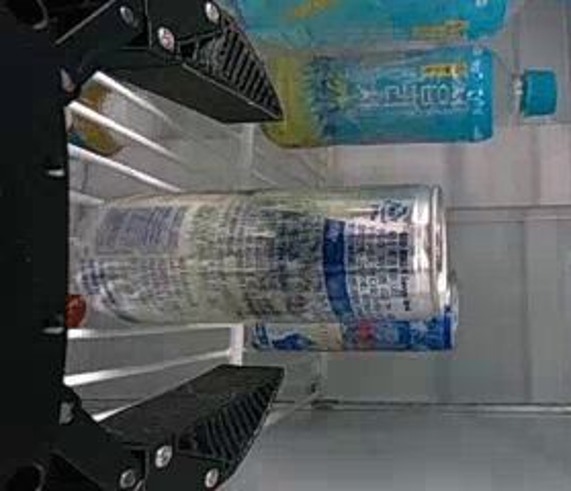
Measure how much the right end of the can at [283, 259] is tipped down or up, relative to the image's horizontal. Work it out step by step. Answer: Ends: right [447, 255]; left [74, 264]
Result: Up by 1 degree.
